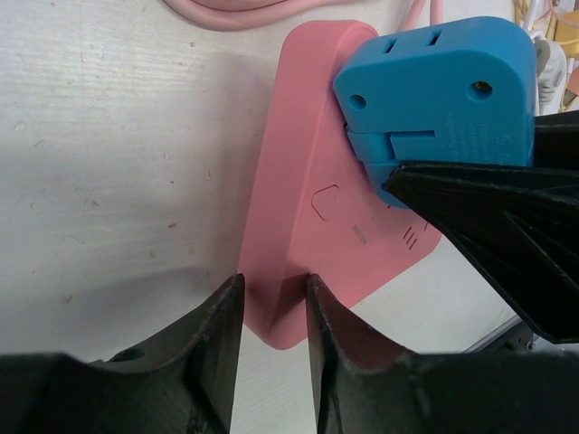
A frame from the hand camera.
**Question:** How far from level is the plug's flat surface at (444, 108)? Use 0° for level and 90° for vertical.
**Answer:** 80 degrees

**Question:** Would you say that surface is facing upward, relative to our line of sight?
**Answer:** no

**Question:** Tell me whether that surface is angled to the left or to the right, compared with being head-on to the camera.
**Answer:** to the left

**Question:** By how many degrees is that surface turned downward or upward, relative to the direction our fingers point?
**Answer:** 15 degrees downward

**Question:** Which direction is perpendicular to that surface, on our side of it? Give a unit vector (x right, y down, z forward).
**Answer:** x=-0.48, y=0.78, z=-0.41

